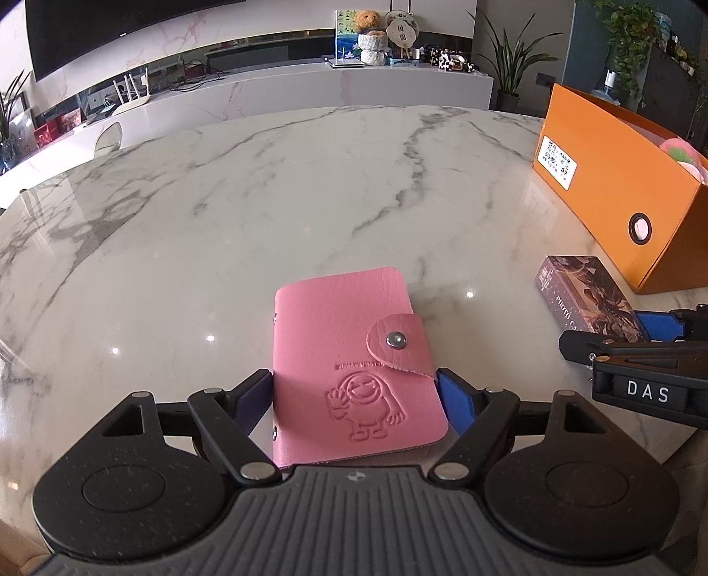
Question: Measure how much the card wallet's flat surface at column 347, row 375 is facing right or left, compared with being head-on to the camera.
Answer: 3° left

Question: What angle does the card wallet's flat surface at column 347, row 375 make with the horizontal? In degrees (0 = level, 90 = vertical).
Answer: 3°

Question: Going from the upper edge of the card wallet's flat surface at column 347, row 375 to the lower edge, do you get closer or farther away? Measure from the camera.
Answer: closer

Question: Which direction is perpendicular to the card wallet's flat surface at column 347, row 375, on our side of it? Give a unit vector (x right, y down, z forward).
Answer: [-0.04, -0.65, -0.76]

